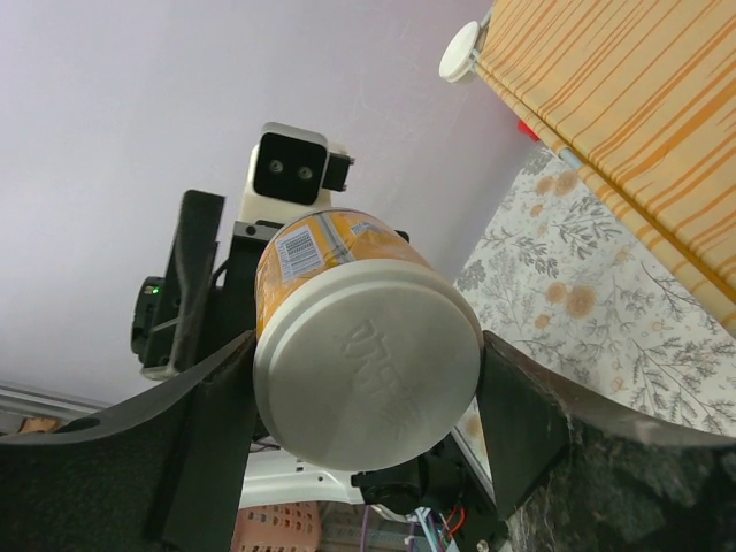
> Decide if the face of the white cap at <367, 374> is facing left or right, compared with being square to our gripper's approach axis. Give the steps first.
Normal (right, down, forward): x=0.20, y=0.33, z=-0.92
Fingers: x=0.01, y=-0.76, z=0.65
Result: Right.
